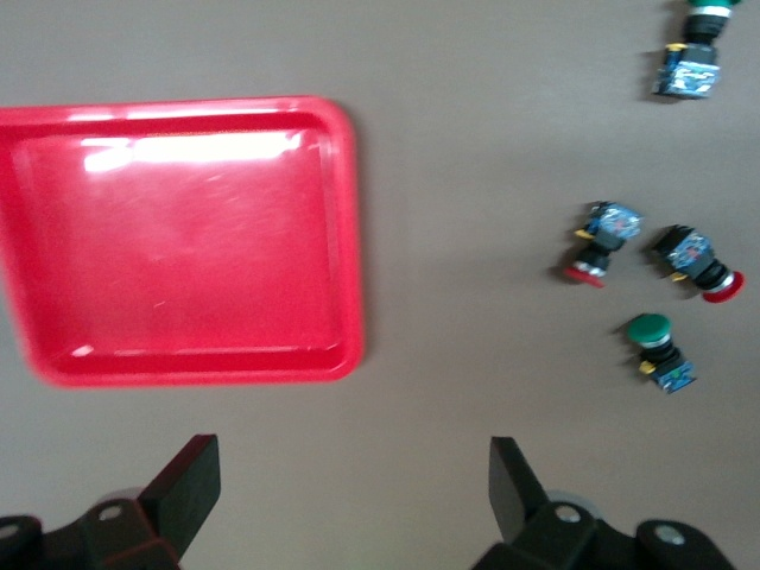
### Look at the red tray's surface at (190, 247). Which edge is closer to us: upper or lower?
The upper edge

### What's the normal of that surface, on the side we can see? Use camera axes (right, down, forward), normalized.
[-0.01, 0.29, -0.96]

